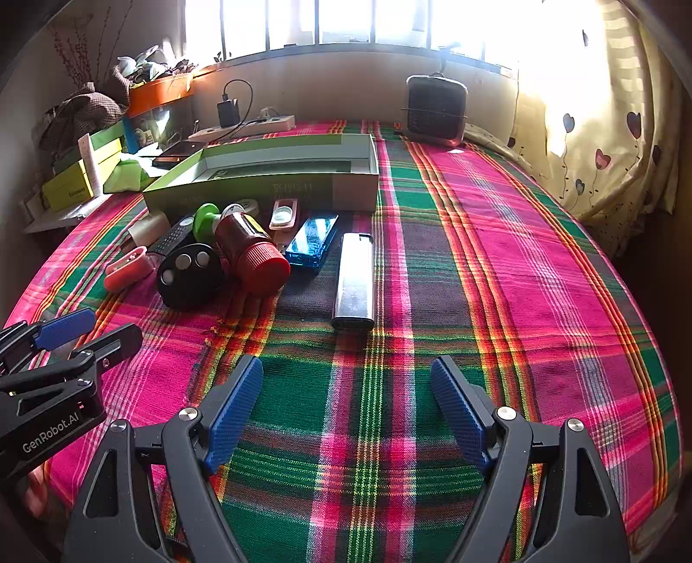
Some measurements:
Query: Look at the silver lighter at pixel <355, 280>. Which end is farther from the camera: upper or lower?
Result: Upper
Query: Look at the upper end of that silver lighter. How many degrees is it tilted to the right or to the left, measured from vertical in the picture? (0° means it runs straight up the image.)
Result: 2° right
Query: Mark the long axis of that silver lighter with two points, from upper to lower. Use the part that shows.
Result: <357, 232> and <353, 328>
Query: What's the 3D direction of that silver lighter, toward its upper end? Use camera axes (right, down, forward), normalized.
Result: (0.06, -0.70, 0.72)
